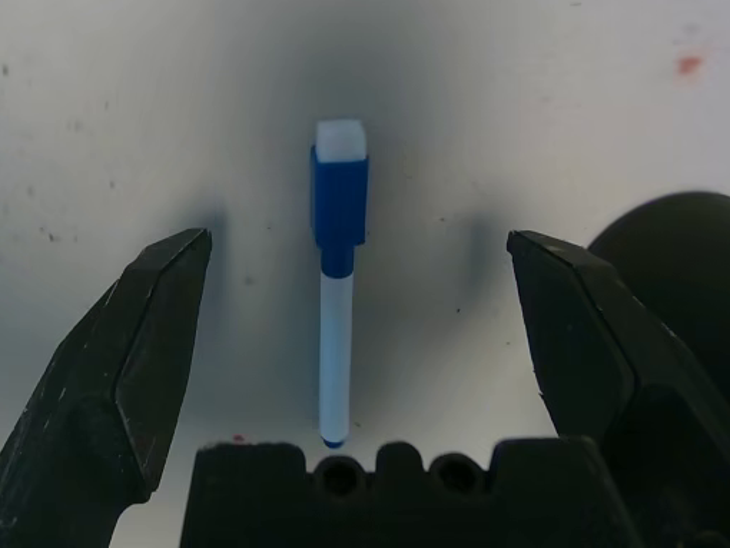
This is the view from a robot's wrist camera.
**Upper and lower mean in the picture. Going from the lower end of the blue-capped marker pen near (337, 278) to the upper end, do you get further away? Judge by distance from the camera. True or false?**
False

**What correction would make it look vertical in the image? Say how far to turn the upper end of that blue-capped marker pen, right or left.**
Turn it 2 degrees left

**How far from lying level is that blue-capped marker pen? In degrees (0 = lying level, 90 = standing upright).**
3 degrees

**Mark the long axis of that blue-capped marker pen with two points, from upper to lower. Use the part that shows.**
(342, 120) and (331, 447)

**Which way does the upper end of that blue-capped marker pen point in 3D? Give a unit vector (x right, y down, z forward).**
x=0.06, y=-0.77, z=-0.64

